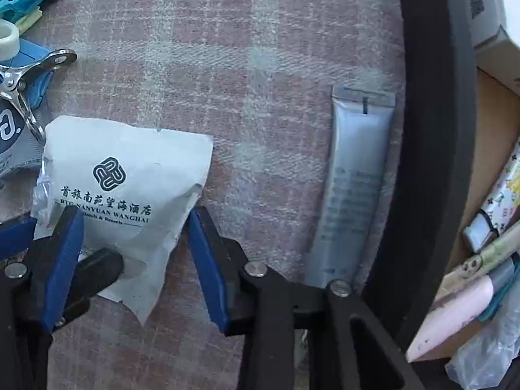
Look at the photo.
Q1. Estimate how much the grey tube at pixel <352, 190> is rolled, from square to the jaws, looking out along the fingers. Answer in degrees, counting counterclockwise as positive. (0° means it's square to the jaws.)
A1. -11

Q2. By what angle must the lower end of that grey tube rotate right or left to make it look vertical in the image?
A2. turn it 11° right

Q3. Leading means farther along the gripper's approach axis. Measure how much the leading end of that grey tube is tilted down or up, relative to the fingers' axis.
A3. 74° up

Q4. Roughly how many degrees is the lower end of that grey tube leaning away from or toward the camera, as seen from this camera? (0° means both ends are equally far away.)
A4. 1° away from the camera

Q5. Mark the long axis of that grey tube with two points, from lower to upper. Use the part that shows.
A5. <324, 289> and <363, 88>

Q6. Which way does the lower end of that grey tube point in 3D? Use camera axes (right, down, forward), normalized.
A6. [-0.20, 0.98, 0.09]

